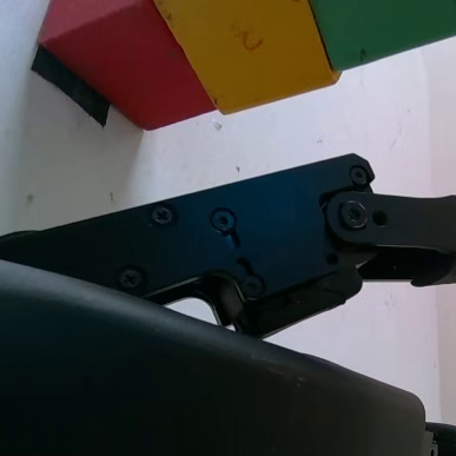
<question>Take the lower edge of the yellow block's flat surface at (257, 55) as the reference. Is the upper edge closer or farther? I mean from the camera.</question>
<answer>Closer.</answer>
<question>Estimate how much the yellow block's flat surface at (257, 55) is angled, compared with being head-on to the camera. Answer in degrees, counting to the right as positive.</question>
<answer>-19</answer>
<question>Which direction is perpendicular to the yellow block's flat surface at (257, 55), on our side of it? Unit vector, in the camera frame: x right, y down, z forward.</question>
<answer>(-0.31, 0.70, -0.64)</answer>
